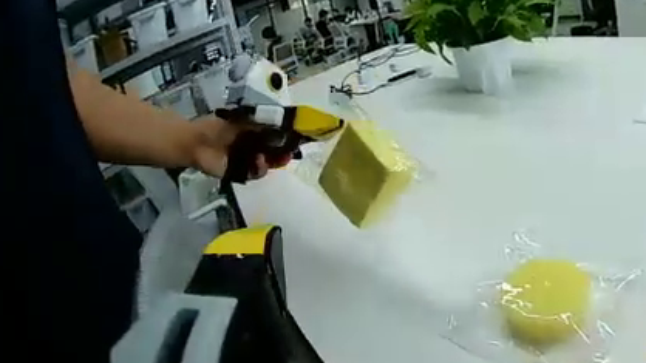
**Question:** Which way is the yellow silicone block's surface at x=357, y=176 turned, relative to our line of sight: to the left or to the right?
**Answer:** Left.

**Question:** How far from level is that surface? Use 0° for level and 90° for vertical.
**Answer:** 55°.

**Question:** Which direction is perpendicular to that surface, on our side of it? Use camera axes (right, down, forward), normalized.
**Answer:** [-0.81, 0.00, -0.59]

